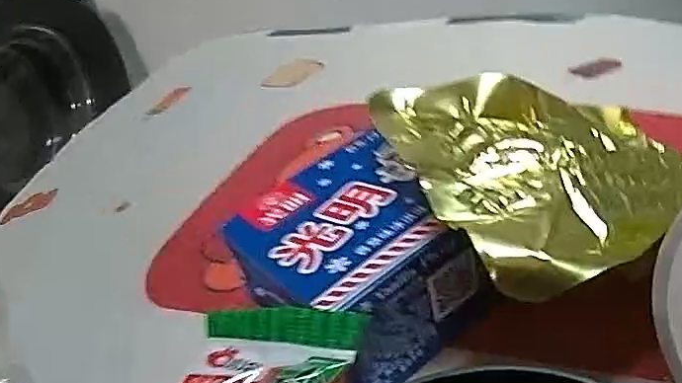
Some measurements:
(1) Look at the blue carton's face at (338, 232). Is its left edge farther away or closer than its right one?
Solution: Farther away.
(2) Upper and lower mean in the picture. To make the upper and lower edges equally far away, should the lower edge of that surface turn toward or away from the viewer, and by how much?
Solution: Turn it away from the viewer by 55°.
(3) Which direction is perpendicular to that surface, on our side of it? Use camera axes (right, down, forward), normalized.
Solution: (-0.30, -0.81, -0.50)
